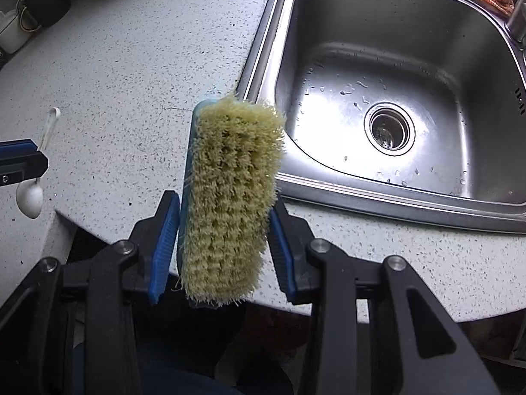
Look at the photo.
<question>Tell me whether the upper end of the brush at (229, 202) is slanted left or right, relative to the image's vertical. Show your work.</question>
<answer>Ends: upper (243, 96); lower (212, 307)
Result: right</answer>
